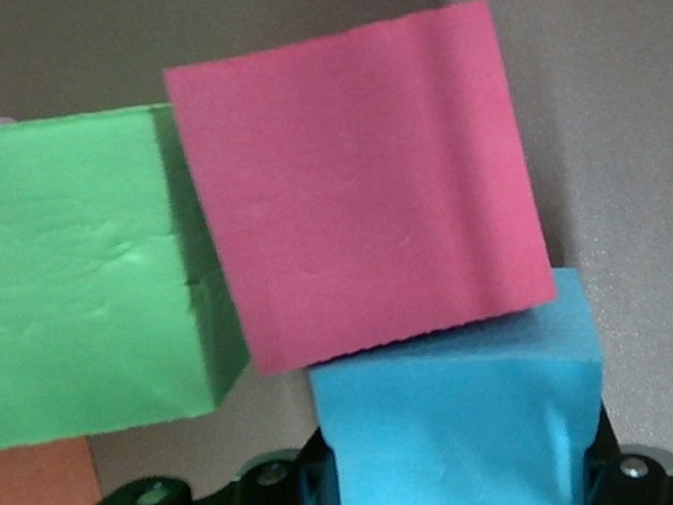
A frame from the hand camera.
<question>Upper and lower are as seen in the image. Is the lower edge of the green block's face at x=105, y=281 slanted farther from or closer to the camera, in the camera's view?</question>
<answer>Farther.</answer>
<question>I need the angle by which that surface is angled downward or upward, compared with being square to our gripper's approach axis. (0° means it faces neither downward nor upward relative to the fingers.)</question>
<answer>1 degree down.</answer>
